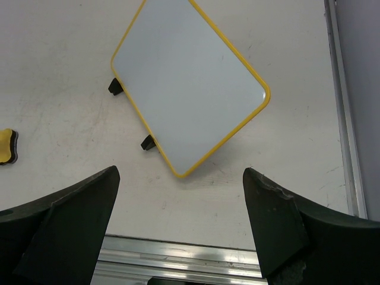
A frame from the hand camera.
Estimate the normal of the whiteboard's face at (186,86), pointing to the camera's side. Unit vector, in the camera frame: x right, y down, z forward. [-0.60, 0.07, -0.80]
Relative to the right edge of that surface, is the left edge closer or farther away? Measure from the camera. Farther away.
